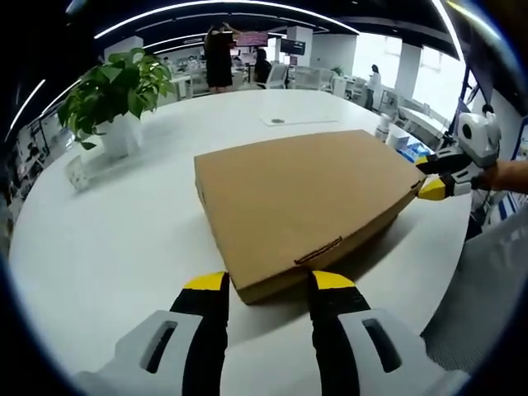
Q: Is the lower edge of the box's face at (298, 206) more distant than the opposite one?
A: No
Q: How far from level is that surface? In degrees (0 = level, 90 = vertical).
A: 1°
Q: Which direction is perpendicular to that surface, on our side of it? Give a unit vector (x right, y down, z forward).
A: x=0.00, y=-0.71, z=-0.71
